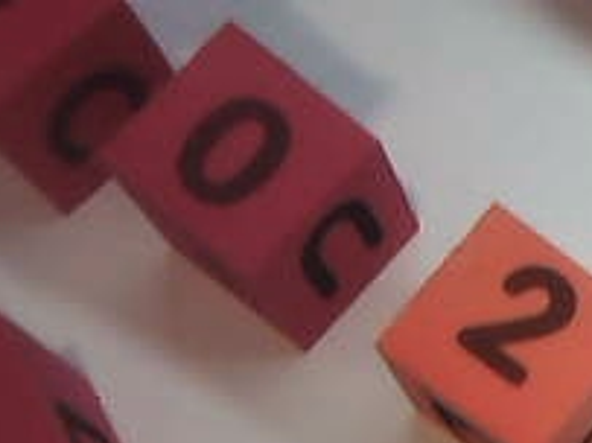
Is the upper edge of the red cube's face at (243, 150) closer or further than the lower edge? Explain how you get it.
Normal (right, down, forward): (-0.25, -0.41, -0.88)
Result: further
